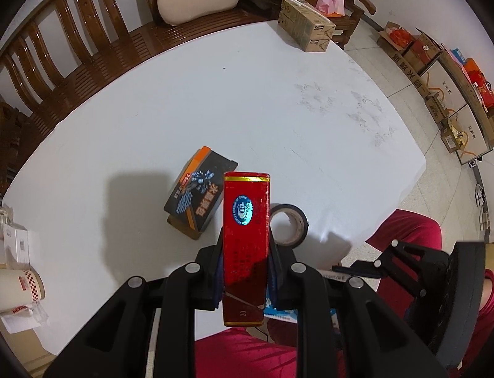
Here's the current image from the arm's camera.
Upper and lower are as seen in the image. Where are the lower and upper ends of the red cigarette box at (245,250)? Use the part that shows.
(243,327) and (247,172)
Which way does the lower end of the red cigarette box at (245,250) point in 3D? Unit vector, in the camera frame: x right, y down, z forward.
[-0.02, 1.00, -0.04]
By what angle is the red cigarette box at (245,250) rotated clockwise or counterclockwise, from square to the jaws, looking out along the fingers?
1 degree clockwise.
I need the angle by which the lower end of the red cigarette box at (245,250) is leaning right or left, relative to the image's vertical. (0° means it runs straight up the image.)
1 degree left.
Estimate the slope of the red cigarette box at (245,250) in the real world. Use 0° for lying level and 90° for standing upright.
9 degrees.
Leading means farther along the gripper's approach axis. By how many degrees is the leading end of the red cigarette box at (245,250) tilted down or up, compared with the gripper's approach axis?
71 degrees up.
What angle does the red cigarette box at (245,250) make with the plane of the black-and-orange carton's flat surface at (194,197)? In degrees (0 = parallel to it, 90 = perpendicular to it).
9 degrees.
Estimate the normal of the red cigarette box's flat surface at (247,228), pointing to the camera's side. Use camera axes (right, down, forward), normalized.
[0.01, -0.06, -1.00]
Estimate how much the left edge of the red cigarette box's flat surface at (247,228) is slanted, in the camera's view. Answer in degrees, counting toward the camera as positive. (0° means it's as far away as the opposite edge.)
0
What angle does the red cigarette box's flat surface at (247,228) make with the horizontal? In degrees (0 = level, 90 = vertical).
9 degrees.
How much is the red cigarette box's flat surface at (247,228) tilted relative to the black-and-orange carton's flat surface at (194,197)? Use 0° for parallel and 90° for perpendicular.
8 degrees.
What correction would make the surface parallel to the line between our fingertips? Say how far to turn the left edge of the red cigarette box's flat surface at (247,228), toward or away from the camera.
Turn it 1 degree toward the camera.
